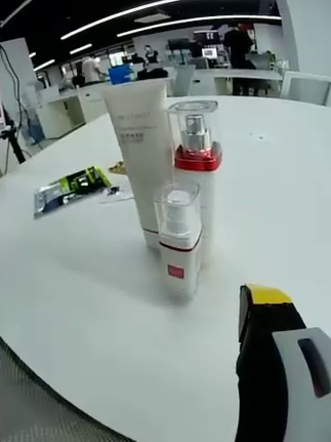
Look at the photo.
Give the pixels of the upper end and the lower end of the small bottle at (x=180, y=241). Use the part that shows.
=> (x=174, y=182) and (x=182, y=299)
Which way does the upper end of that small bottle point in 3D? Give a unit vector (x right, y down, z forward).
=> (-0.11, -0.81, -0.58)
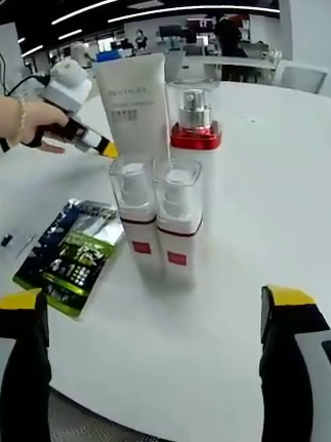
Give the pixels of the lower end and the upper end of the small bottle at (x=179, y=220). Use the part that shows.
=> (x=179, y=280) and (x=177, y=160)
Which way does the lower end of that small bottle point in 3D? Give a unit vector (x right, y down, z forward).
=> (0.05, 0.79, 0.61)
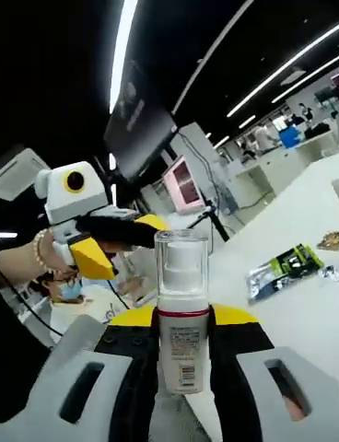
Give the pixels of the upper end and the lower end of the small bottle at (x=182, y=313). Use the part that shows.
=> (x=180, y=230) and (x=185, y=393)
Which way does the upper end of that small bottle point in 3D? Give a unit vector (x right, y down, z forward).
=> (-0.02, -1.00, 0.01)
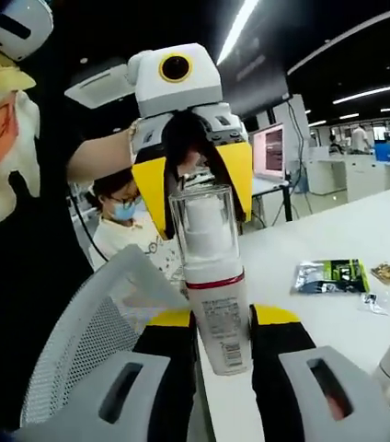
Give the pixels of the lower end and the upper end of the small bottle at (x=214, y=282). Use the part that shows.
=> (x=232, y=374) and (x=199, y=188)
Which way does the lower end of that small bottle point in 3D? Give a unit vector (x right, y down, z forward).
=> (0.16, 0.98, 0.12)
